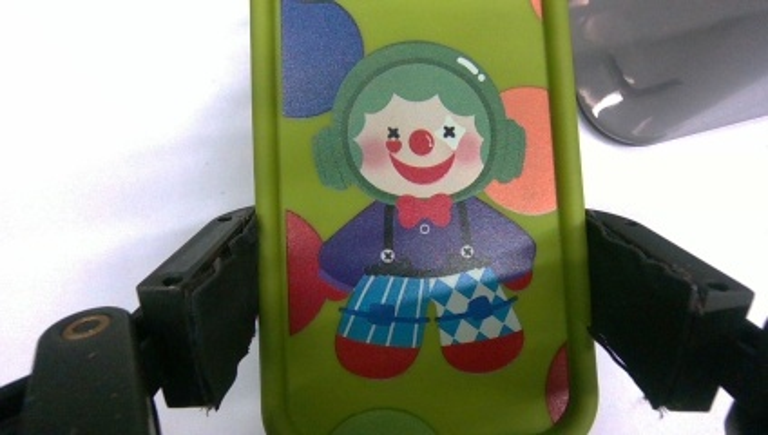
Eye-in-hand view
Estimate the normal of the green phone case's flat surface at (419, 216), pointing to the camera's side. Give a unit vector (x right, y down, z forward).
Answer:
[0.06, -0.07, -1.00]
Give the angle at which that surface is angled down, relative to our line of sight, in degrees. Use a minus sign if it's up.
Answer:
-4
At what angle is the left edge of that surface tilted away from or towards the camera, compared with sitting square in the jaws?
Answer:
towards the camera by 4°
